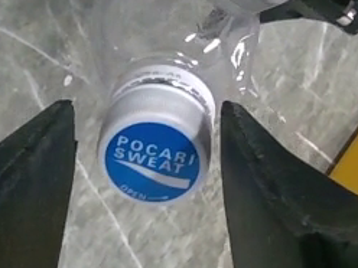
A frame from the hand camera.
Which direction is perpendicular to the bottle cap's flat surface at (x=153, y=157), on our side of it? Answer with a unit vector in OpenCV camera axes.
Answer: (0.01, 0.39, -0.92)
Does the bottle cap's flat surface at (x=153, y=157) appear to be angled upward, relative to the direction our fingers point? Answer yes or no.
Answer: yes
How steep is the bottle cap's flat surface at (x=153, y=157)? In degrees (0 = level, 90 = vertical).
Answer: 23 degrees
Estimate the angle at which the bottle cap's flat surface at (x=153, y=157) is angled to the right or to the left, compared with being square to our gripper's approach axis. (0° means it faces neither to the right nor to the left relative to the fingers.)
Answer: 0 degrees
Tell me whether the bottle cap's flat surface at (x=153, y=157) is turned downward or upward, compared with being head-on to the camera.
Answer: downward
